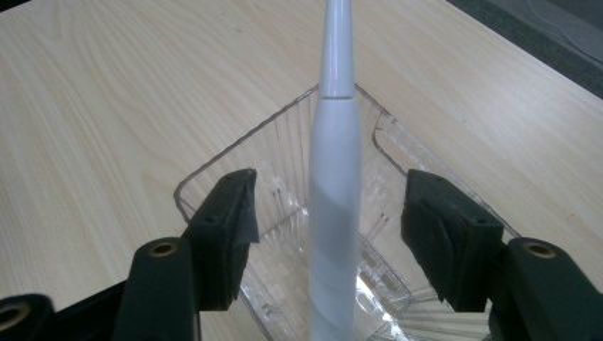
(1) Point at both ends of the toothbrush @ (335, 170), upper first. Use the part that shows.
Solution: (338, 0) and (331, 340)
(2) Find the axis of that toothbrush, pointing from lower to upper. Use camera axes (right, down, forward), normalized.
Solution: [0.00, -0.98, -0.19]
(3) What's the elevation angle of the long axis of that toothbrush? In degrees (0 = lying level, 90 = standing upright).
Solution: 37°.
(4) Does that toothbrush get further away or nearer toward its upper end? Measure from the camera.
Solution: Nearer.
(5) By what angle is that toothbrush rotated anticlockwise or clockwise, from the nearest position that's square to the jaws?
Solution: 0°.
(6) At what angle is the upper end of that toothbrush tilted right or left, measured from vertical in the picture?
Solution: Right by 1°.
